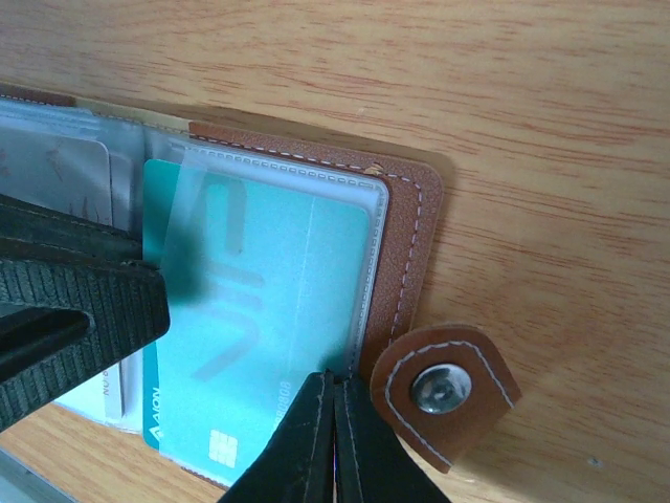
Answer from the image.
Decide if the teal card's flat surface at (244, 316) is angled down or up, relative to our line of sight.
down

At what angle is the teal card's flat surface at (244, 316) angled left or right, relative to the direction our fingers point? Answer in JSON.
{"direction": "left", "degrees": 18}

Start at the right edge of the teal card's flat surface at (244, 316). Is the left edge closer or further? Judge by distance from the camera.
further

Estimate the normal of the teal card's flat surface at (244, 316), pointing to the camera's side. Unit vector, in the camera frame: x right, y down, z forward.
x=-0.30, y=0.24, z=-0.92

